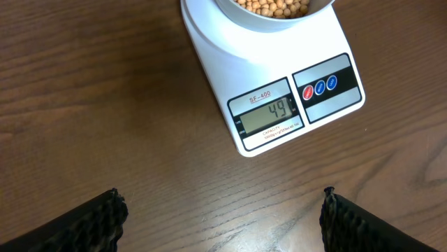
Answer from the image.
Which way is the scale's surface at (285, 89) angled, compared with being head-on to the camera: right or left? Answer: right
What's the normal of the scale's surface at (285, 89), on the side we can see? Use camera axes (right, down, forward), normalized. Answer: (0.15, 0.03, -0.99)
